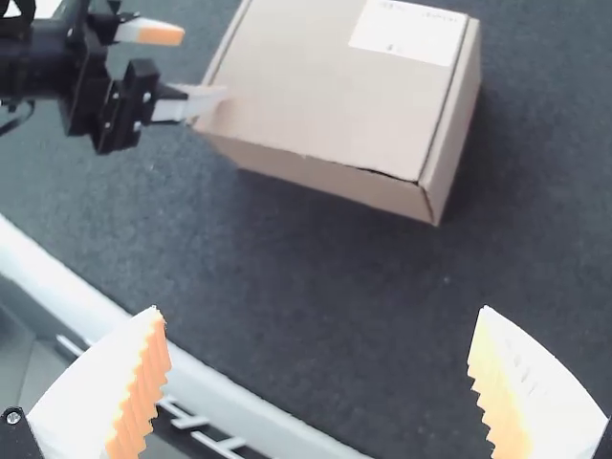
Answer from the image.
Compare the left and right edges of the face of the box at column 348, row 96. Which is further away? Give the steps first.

Normal (right, down, forward): (-0.34, -0.21, -0.92)
Result: left

